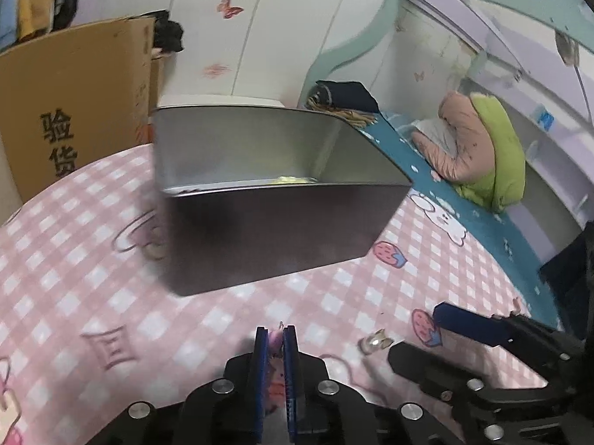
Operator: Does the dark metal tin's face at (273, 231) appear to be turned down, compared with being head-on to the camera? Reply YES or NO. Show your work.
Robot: Normal (right, down, forward): (0.43, 0.69, -0.58)
Result: YES
